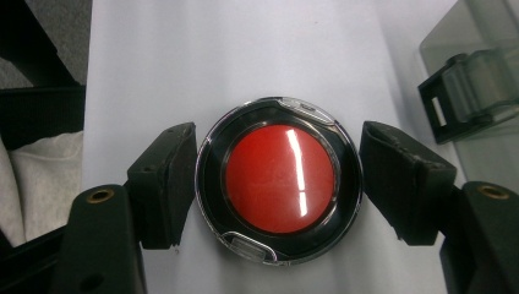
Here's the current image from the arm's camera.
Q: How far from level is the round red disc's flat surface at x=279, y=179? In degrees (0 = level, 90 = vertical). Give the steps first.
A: Normal (right, down, forward): x=0.00, y=-0.29, z=-0.96
Up: x=0.02, y=-0.30, z=-0.95
Result: 1 degree
